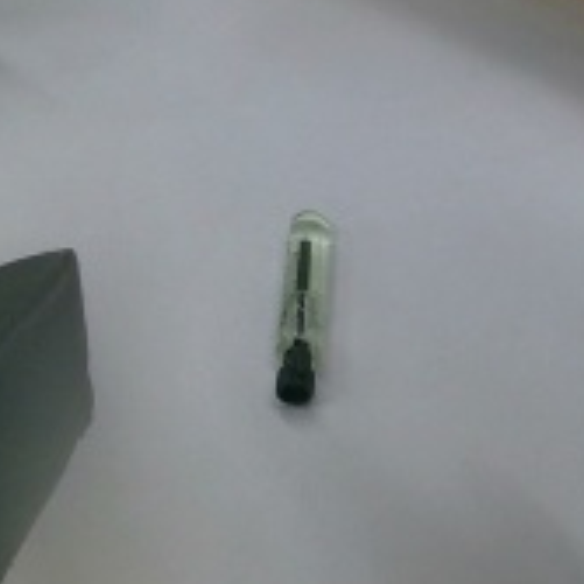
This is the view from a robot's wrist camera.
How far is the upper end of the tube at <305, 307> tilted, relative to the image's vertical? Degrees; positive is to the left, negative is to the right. -7
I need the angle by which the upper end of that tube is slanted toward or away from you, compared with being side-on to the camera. away by 45°
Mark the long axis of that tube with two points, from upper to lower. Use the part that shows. <316, 212> and <294, 404>
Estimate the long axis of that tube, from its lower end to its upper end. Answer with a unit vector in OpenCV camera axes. x=0.09, y=-0.69, z=0.71
